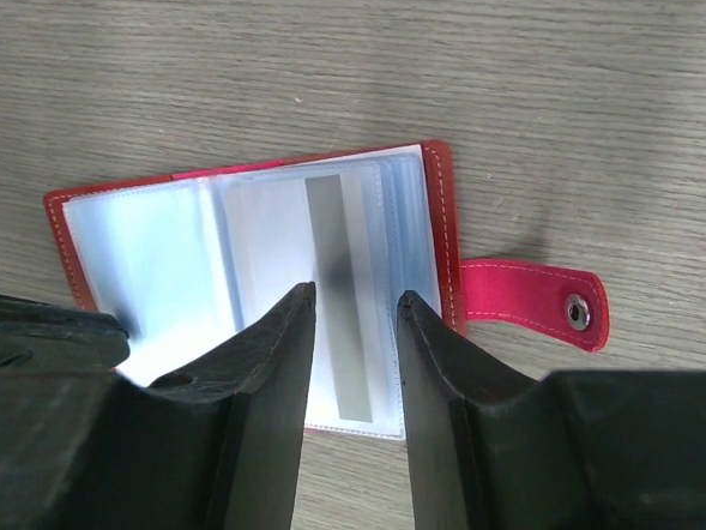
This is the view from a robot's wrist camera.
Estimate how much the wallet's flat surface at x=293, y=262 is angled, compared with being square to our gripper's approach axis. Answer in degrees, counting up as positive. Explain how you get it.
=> Normal (right, down, forward): (-0.32, 0.19, -0.93)
Fingers: (0.02, -0.80, 0.60)
Result: 41
